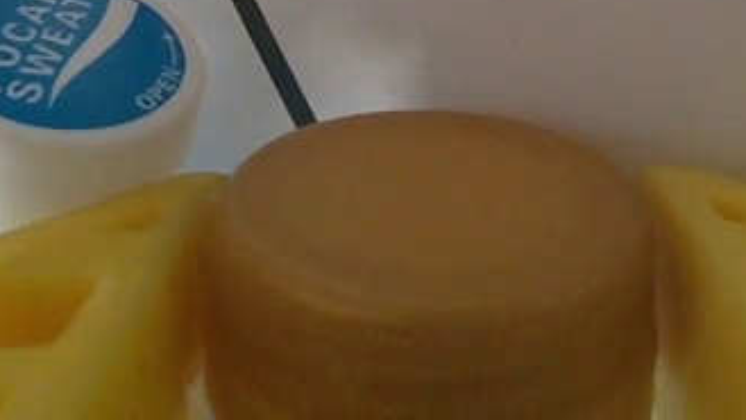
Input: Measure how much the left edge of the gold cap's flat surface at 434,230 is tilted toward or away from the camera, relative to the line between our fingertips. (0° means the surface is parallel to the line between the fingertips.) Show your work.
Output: Normal (right, down, forward): (-0.02, -0.84, -0.55)
Line between the fingertips: (1.00, -0.01, -0.06)
Result: 1 degree toward
